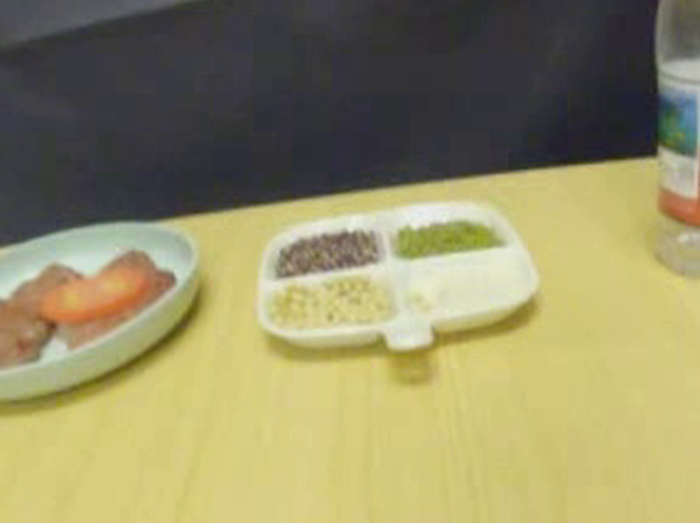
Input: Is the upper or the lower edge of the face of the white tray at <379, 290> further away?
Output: Upper
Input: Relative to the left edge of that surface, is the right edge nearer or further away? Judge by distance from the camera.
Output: Nearer
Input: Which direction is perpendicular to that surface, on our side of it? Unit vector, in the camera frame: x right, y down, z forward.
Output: [-0.14, -0.88, -0.45]
